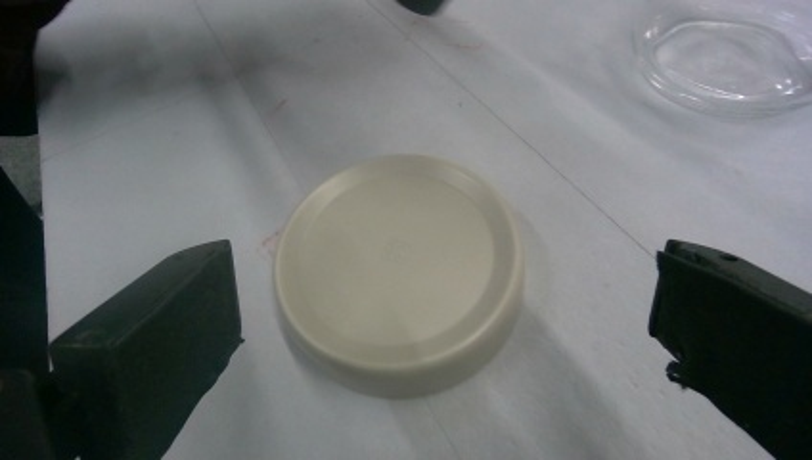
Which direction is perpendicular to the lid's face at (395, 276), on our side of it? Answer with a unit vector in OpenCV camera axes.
[-0.11, -0.55, -0.82]
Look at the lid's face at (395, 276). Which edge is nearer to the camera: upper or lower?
The lower edge.
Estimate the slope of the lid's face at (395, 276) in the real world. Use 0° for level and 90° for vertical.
1 deg.
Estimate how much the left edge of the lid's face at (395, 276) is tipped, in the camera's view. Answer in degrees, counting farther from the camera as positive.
9
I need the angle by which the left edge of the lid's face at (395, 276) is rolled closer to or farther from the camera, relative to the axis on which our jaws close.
7 deg farther from the camera.
